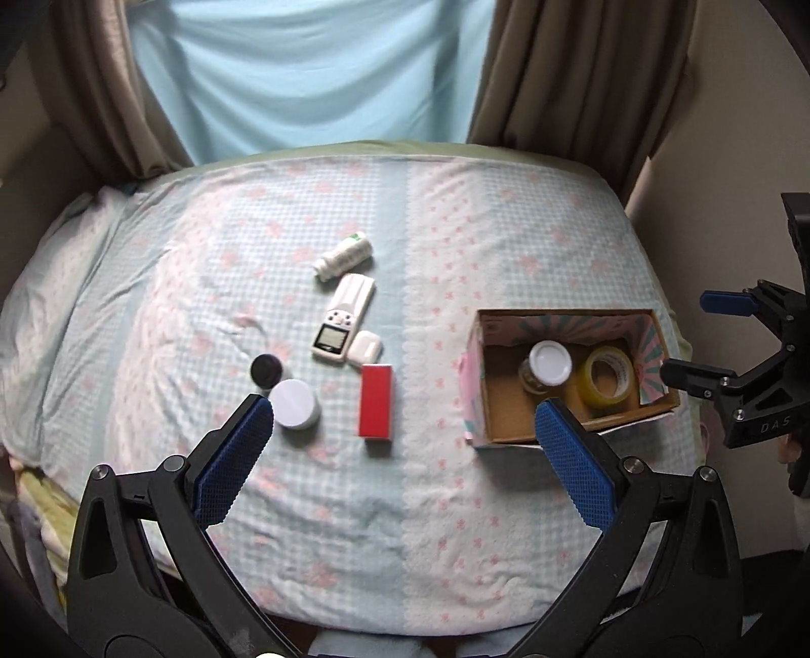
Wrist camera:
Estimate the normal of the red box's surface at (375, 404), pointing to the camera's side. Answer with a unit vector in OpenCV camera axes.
[0.00, -0.46, -0.89]
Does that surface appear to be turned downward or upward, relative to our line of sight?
up
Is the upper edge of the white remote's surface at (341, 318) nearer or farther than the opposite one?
farther
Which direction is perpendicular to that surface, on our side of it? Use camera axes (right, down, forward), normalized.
[-0.01, -0.44, -0.90]
